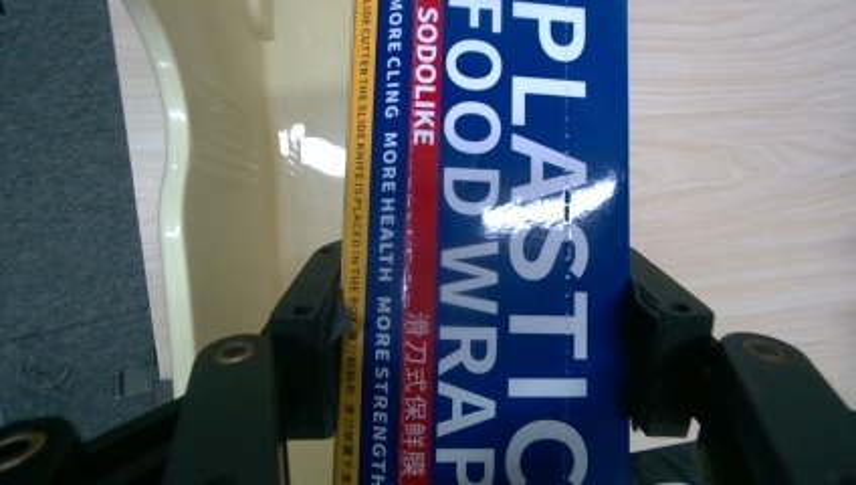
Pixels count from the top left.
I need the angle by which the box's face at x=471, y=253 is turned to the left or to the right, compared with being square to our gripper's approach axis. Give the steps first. Normal (right, down, forward): x=0.06, y=-0.08, z=-1.00
Fingers: x=0.00, y=-0.32, z=0.95
Result: 4° right
